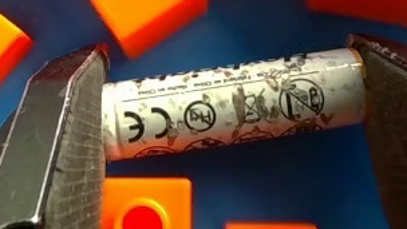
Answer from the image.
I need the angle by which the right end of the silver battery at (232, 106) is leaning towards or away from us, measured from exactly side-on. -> Away by 5°
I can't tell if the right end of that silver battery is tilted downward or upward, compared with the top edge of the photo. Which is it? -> Up
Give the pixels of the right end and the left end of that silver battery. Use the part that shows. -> (365, 85) and (102, 125)
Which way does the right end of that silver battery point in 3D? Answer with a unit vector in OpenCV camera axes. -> x=0.99, y=-0.15, z=0.03
